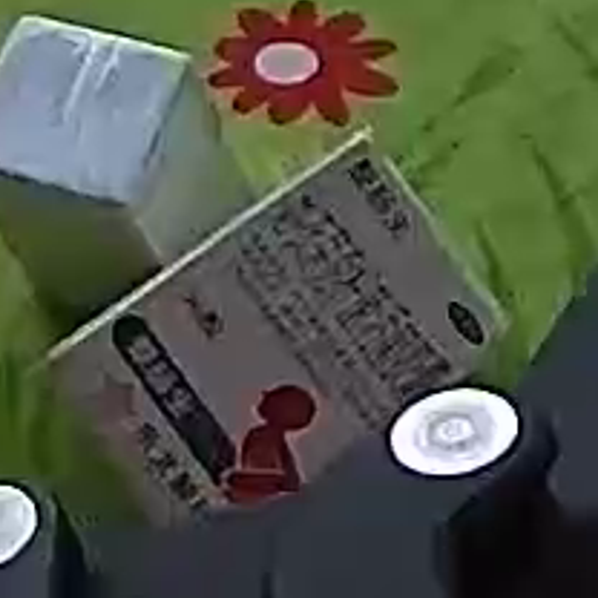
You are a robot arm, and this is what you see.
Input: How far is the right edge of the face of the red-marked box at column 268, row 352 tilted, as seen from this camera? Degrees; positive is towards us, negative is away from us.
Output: -5
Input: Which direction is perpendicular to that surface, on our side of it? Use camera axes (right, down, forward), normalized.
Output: x=0.11, y=-0.04, z=-0.99
